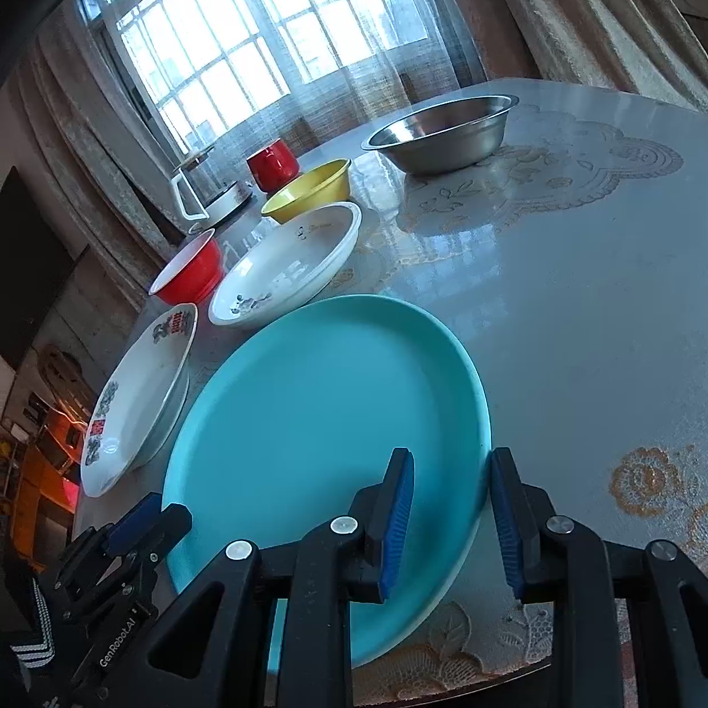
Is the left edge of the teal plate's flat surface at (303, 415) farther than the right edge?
yes
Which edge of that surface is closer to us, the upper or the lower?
lower
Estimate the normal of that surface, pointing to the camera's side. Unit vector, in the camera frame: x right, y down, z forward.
x=-0.48, y=-0.57, z=-0.67
